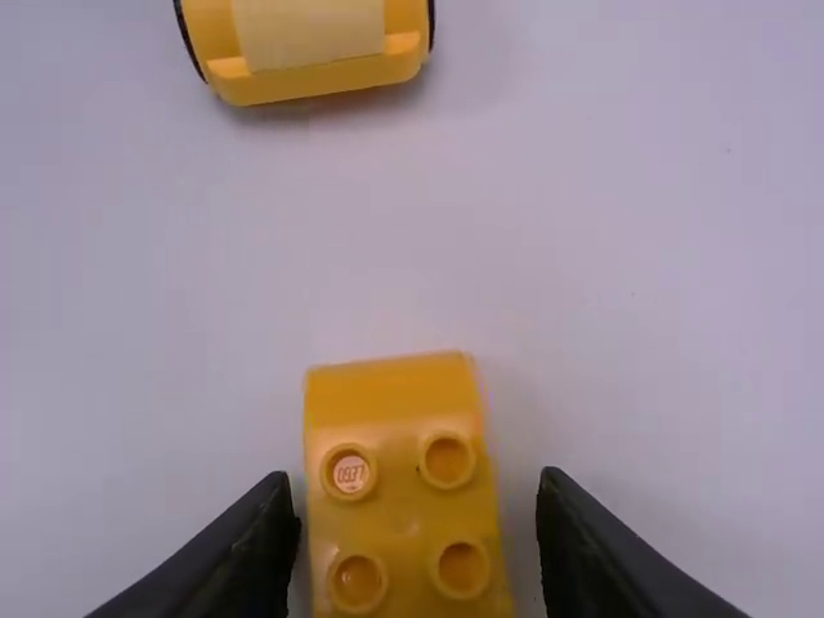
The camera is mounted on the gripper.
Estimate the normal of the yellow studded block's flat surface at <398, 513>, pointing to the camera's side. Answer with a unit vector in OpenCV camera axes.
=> (0.01, -0.32, -0.95)
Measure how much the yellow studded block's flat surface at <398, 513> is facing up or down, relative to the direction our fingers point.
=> Up by 44 degrees.
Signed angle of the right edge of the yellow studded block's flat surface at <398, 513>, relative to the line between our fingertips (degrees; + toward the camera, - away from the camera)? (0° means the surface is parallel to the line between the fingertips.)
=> -1
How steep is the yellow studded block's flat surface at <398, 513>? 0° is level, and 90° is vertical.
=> 3 degrees.
